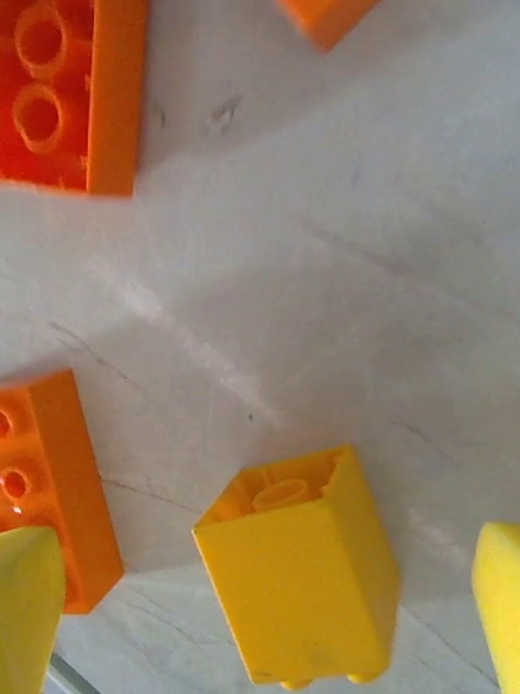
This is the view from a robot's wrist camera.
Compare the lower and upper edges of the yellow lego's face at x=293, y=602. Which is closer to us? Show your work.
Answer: Normal (right, down, forward): x=-0.27, y=0.21, z=-0.94
Result: Upper
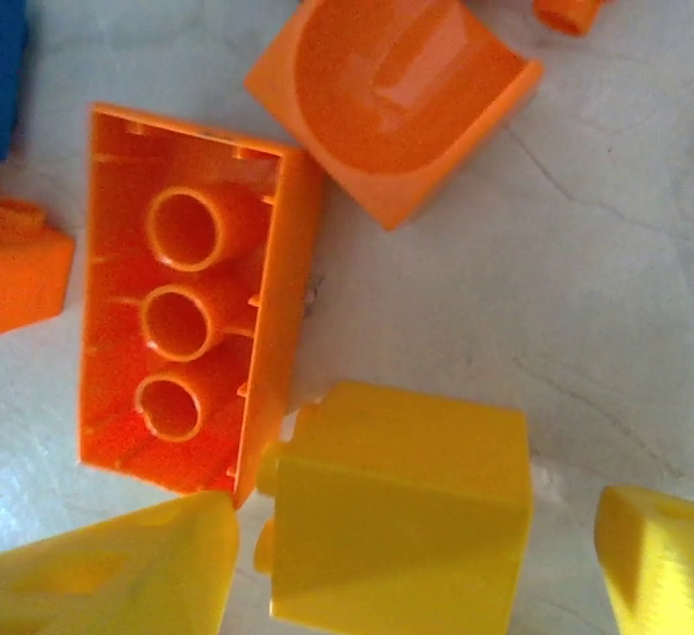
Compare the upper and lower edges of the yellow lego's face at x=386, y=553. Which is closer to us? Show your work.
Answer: Normal (right, down, forward): x=-0.26, y=0.28, z=-0.92
Result: Upper
